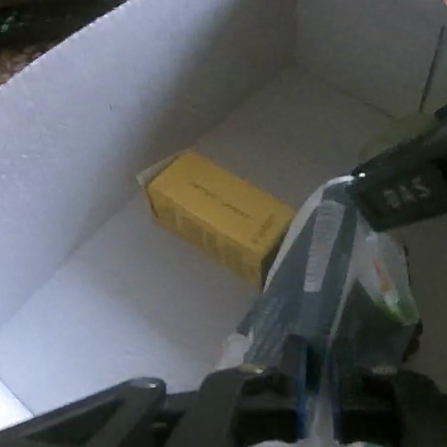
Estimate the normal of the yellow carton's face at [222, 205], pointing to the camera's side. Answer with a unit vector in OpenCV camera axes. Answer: [-0.03, -0.56, -0.83]
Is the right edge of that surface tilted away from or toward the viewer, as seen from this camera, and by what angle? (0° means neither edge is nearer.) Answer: Toward the viewer by 2°
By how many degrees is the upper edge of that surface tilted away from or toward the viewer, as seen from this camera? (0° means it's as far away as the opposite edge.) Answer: Away from the viewer by 36°
